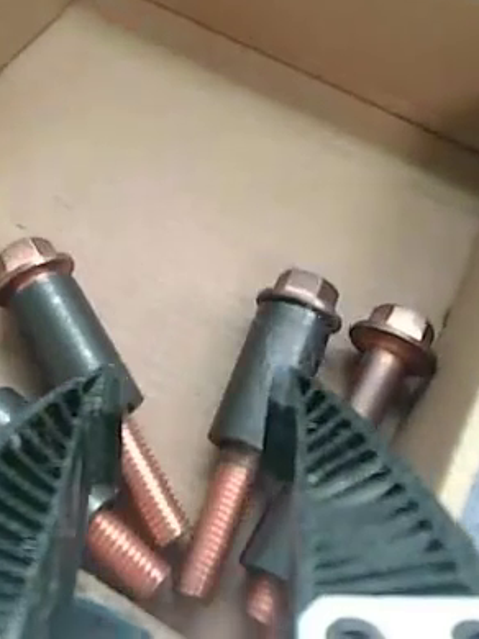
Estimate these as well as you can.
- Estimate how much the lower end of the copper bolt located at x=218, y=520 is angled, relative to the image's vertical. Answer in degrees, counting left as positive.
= 18
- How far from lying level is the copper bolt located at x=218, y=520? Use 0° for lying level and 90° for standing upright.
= 5 degrees
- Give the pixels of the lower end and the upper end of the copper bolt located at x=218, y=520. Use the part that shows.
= x=192, y=598 and x=243, y=446
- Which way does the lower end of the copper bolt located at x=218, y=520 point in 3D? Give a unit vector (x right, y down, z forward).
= [-0.33, 0.89, -0.32]
